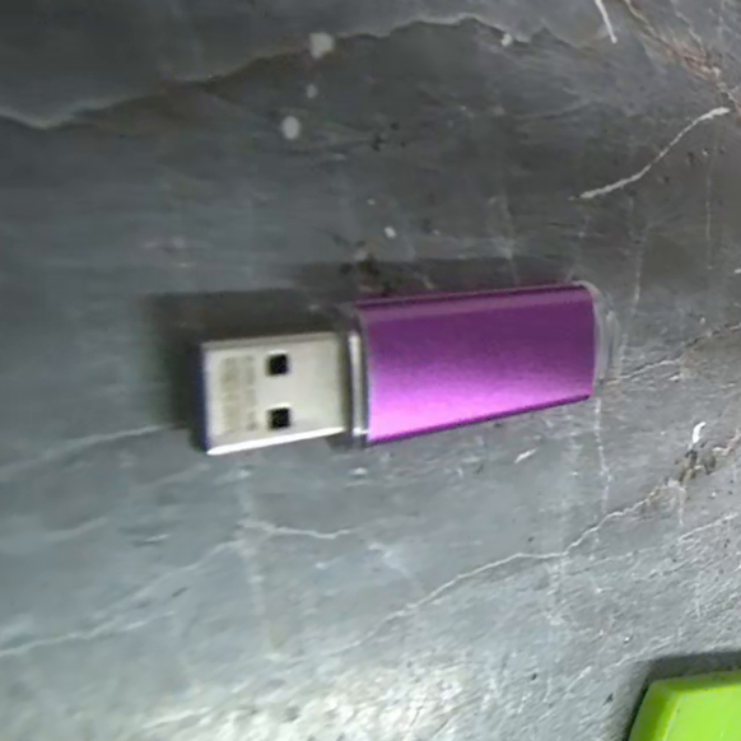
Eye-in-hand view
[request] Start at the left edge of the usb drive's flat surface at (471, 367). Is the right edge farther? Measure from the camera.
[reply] Yep
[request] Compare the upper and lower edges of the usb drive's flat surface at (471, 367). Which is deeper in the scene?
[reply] Lower
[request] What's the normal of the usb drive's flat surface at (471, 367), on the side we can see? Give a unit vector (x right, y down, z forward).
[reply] x=0.46, y=0.14, z=-0.88
